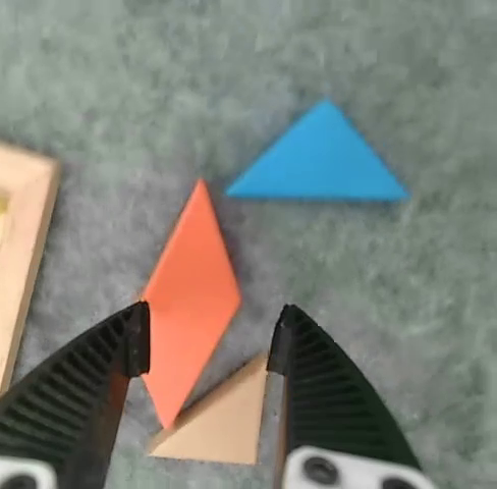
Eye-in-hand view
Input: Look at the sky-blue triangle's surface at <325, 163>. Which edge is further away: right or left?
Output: The right edge.
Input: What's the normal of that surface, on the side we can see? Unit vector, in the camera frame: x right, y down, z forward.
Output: (0.15, 0.23, -0.96)
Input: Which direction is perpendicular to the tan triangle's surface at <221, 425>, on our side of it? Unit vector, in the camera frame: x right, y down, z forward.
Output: (0.17, 0.27, -0.95)
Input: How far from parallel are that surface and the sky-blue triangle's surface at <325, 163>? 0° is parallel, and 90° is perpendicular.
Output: 2°.
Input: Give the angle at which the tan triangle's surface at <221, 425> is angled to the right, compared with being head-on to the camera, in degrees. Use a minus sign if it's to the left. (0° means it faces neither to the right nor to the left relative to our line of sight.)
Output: 7
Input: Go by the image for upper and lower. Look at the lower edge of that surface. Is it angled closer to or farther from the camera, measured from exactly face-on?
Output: Farther from the camera.
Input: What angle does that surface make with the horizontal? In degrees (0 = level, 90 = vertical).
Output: 2°.
